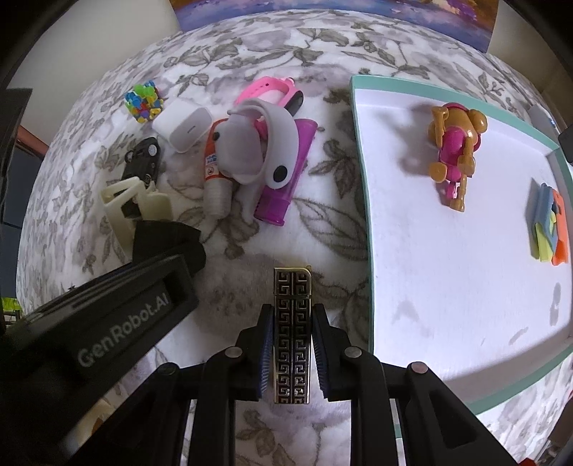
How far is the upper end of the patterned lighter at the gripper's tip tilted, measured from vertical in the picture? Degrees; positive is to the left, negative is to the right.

0

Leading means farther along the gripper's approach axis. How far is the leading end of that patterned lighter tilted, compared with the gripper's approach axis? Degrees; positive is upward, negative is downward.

70

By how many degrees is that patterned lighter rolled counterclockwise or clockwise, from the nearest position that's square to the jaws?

1° CCW

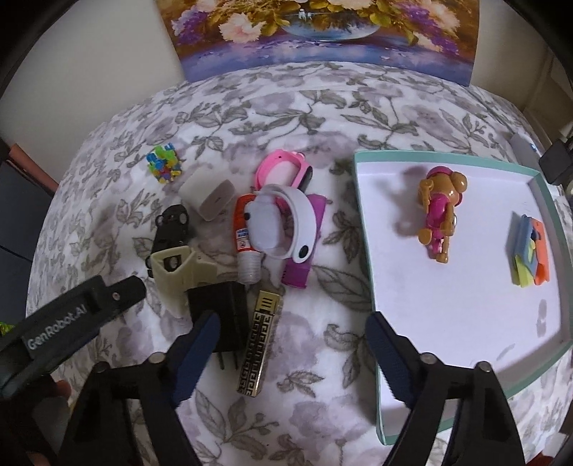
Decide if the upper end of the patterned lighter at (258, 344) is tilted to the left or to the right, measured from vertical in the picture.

Right

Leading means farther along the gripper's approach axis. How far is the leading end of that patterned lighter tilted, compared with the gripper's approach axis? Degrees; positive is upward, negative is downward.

59

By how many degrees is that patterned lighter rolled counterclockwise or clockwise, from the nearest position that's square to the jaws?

14° CW

